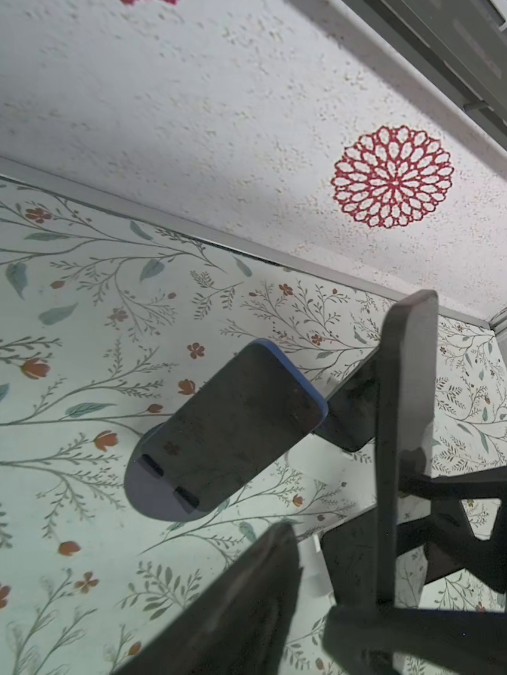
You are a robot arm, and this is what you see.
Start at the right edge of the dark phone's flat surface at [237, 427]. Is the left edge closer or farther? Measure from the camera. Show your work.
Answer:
Normal (right, down, forward): [-0.49, 0.38, -0.78]
Result: Farther.
